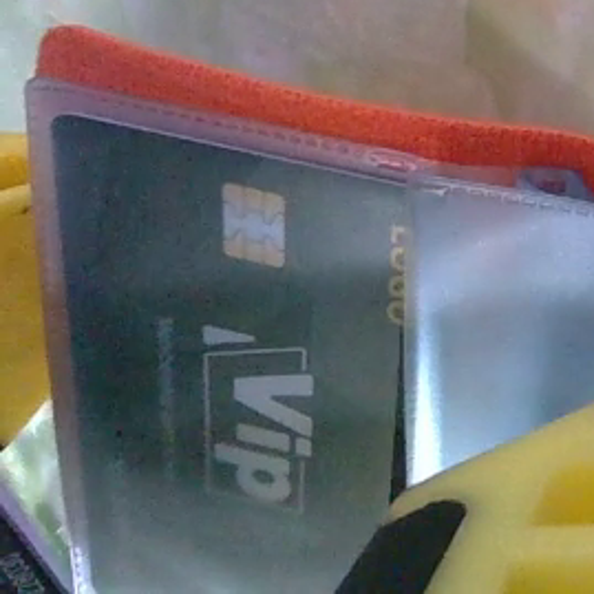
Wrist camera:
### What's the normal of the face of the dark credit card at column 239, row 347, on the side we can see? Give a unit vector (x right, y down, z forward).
x=-0.53, y=0.49, z=-0.69

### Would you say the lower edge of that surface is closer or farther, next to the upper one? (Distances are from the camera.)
farther

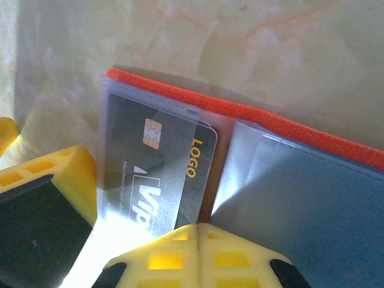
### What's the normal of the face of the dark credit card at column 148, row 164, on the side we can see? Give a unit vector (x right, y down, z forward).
x=-0.55, y=0.24, z=-0.80

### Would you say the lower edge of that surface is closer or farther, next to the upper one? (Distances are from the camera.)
farther

